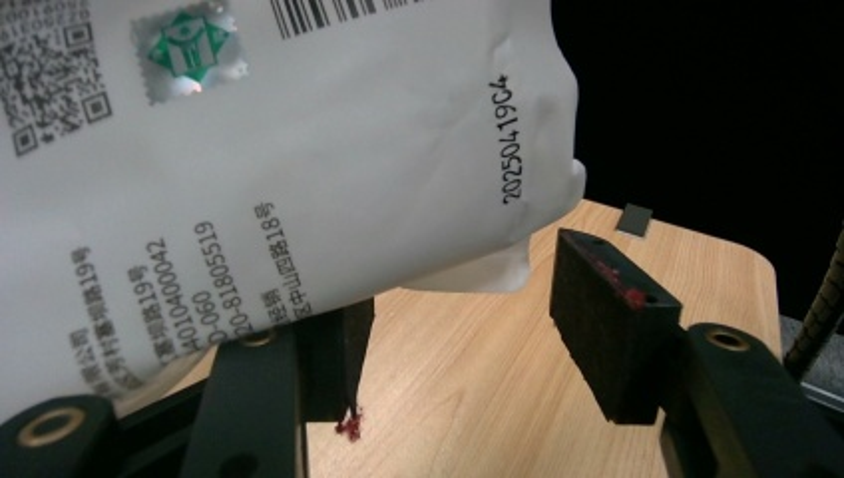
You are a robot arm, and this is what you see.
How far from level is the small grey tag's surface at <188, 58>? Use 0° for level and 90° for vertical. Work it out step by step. Normal (right, down, forward): [0.15, -0.05, -0.99]
Up: [0.04, -0.83, -0.55]
Result: 54°
